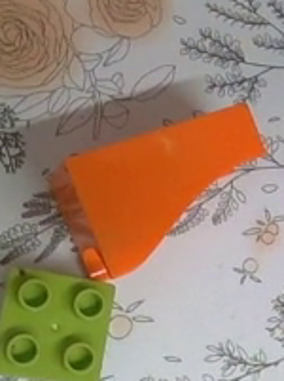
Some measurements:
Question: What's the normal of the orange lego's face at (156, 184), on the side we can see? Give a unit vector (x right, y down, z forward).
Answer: [0.26, -0.19, -0.95]

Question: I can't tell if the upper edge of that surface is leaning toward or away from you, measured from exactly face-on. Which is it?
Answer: Away.

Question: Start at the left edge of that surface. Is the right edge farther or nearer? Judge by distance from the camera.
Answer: Farther.

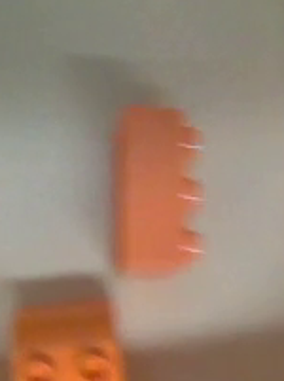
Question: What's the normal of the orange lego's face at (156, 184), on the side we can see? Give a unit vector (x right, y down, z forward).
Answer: [0.05, -0.20, -0.98]

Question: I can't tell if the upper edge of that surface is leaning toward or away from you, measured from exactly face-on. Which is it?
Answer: Away.

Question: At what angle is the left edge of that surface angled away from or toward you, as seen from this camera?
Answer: Toward by 4°.

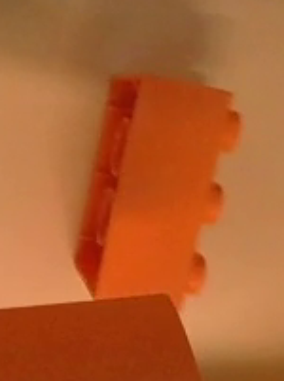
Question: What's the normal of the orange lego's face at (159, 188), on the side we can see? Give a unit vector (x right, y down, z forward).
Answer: [0.17, 0.15, -0.97]

